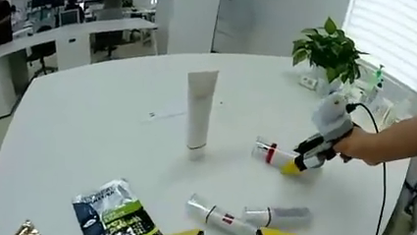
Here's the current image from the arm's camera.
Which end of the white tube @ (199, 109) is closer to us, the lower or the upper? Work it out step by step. Ends: upper (203, 68); lower (196, 150)
Axis, lower to upper (right, down, forward): (0.10, -0.88, -0.46)
Result: the upper end
